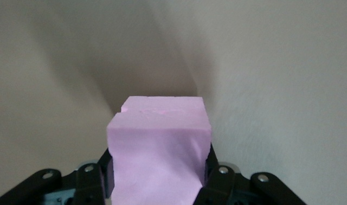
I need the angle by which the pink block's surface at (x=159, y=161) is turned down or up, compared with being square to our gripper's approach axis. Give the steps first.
Normal (right, down, forward): [-0.03, 0.34, -0.94]
Fingers: [0.01, -0.21, 0.98]
Result: 8° down.

